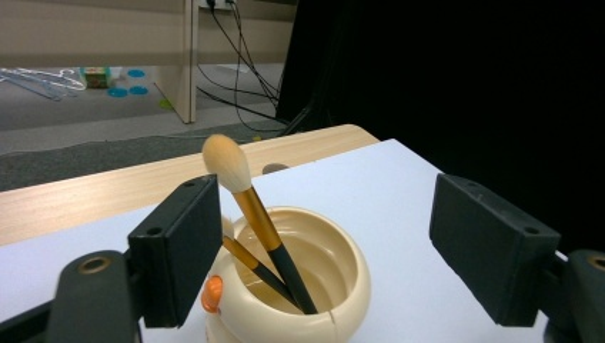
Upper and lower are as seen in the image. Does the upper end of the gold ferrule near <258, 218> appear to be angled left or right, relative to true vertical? Left
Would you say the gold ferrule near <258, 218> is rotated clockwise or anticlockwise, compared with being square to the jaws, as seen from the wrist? Anticlockwise
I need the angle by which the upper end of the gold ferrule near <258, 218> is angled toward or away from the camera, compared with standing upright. 16° away from the camera
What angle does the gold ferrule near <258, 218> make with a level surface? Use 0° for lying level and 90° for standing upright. 50°
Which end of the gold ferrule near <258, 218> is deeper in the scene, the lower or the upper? The lower end
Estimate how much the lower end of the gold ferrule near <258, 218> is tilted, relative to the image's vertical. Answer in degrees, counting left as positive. -30
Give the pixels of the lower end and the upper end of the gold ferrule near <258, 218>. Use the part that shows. <275, 248> and <241, 188>
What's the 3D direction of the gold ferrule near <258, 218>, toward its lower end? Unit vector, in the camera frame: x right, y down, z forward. x=0.41, y=0.85, z=0.33
